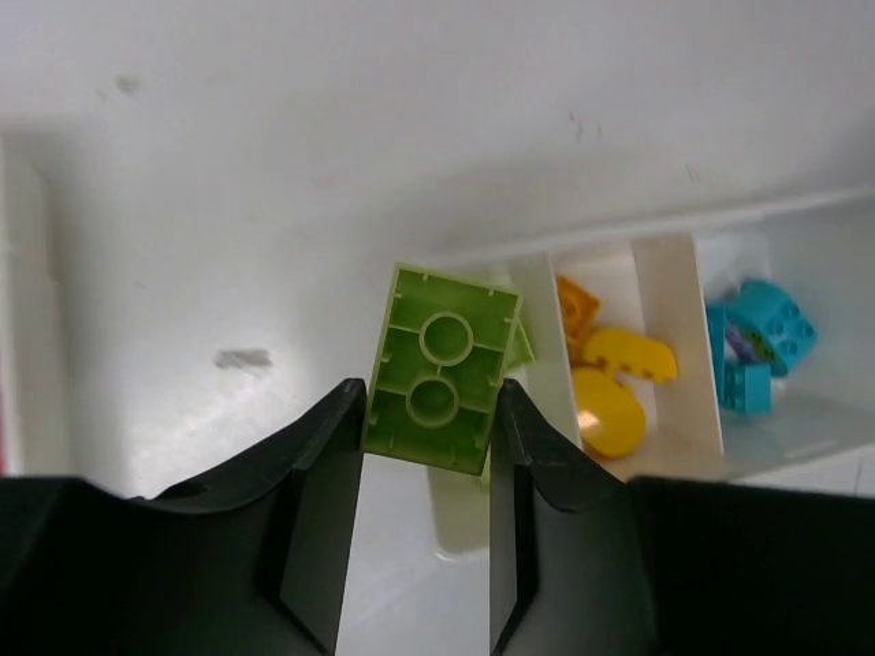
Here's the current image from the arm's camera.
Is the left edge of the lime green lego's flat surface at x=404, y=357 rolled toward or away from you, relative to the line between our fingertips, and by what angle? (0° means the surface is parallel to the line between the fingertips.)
1 deg away
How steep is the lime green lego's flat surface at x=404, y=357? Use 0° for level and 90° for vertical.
13 deg
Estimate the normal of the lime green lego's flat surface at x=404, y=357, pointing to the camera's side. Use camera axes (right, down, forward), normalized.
x=-0.03, y=-0.04, z=-1.00
